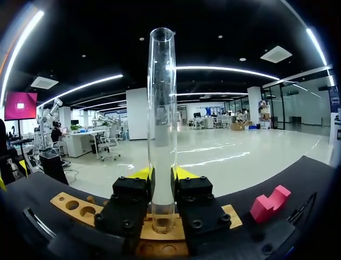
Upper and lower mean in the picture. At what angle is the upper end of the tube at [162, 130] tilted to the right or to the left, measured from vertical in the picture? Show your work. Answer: Ends: upper [163, 27]; lower [164, 233]
Result: 0 degrees
